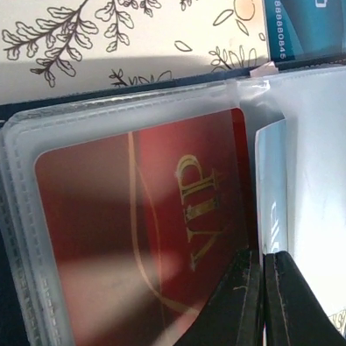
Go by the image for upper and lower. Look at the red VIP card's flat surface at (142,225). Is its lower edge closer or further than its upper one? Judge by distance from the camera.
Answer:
further
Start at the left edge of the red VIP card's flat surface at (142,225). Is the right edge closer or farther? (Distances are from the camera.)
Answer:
farther
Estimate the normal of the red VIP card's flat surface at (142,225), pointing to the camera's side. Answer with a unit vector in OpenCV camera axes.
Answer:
[0.52, 0.07, -0.85]
